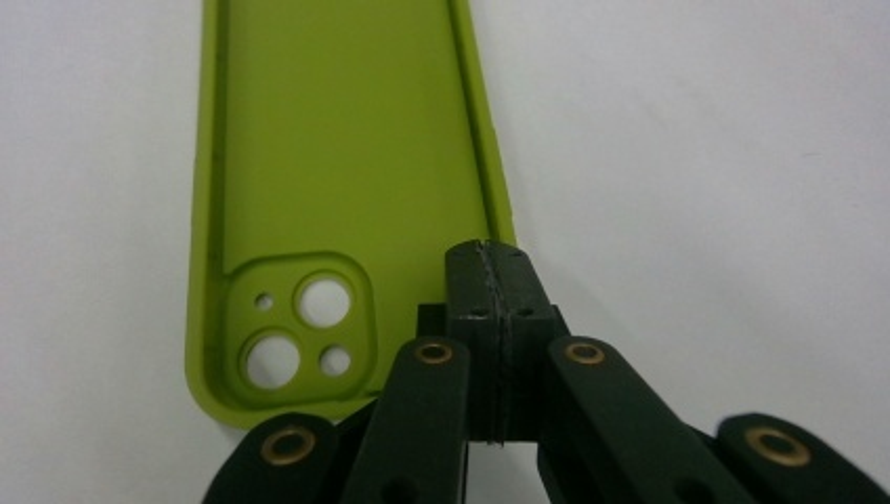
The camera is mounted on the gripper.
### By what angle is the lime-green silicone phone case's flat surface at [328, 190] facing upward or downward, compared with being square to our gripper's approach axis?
up by 35°

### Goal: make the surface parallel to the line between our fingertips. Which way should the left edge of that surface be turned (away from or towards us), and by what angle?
turn it away from us by 7°

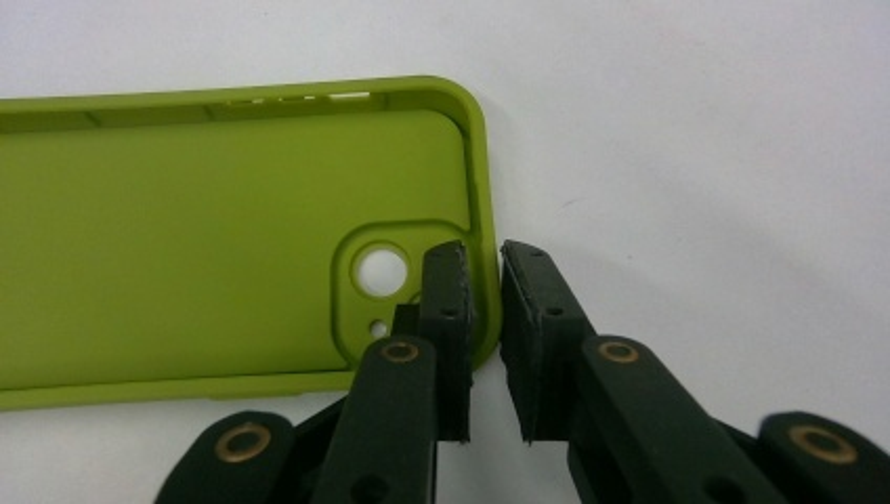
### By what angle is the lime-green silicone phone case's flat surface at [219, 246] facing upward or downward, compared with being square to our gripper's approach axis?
up by 29°

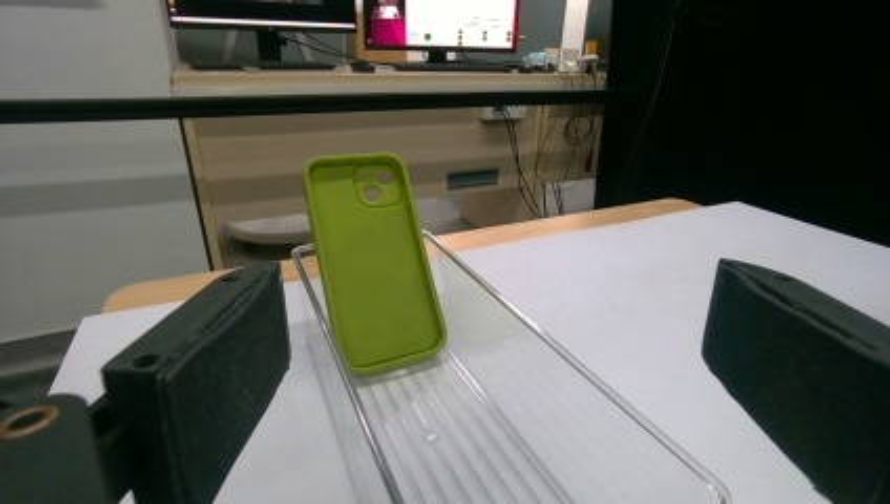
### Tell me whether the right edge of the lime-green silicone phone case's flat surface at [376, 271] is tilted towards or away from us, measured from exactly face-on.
away

